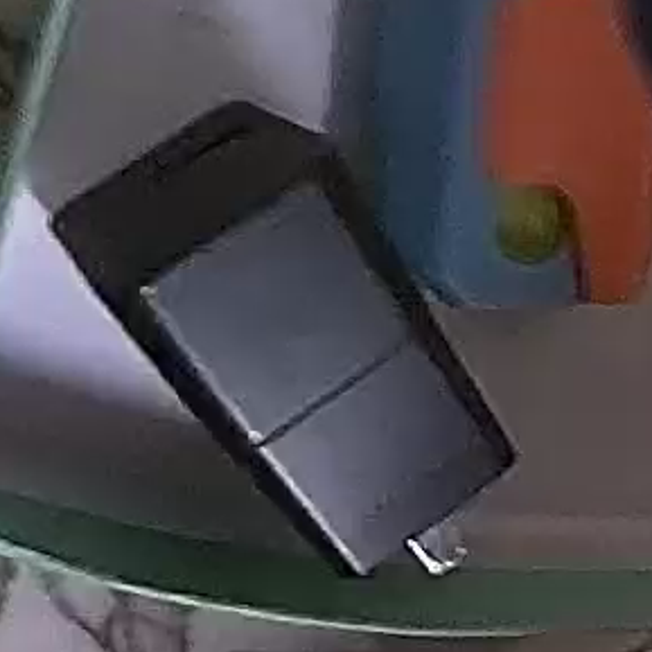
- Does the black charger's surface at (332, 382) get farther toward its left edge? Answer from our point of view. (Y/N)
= N
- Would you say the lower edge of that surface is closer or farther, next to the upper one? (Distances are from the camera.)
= farther
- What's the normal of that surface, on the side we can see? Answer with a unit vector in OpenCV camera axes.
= [0.35, 0.32, -0.88]
